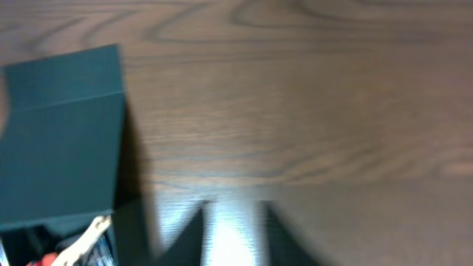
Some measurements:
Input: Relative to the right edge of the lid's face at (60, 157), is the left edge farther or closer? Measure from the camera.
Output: Farther.
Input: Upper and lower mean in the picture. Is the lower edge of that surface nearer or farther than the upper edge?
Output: Nearer.
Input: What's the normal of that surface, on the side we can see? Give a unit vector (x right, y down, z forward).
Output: x=-0.13, y=-0.44, z=-0.89
